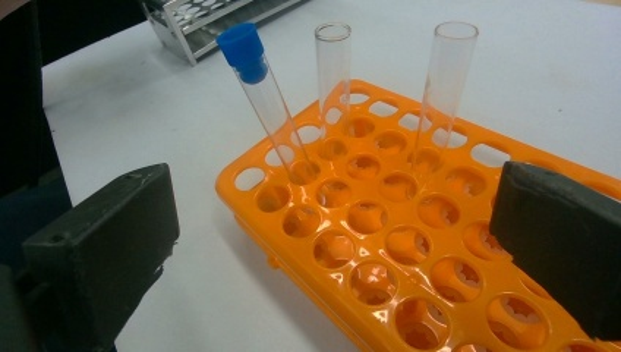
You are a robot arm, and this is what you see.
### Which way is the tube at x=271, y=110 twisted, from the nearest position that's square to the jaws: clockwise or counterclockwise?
CCW

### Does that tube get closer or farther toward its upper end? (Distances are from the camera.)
closer

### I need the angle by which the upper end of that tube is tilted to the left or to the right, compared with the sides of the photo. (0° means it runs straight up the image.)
26° left

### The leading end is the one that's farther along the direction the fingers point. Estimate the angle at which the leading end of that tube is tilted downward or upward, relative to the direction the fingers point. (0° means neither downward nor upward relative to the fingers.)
58° down

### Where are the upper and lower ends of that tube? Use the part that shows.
x=231, y=27 and x=307, y=183

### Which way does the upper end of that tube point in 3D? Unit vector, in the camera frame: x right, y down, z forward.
(-0.28, -0.62, -0.73)

